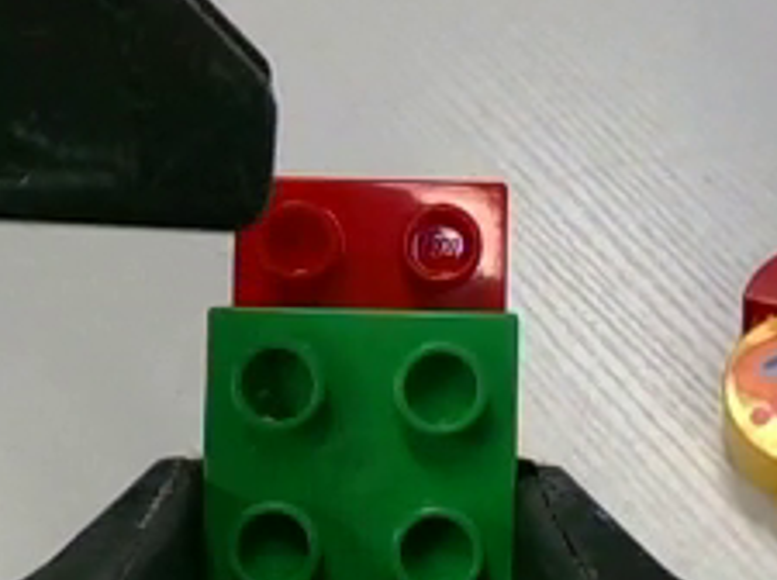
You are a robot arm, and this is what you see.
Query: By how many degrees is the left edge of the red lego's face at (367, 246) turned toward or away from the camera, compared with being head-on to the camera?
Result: Away by 2 deg.
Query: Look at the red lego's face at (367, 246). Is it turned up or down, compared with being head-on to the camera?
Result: Up.
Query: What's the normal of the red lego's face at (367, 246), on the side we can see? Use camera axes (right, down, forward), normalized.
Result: x=-0.01, y=-0.21, z=-0.98
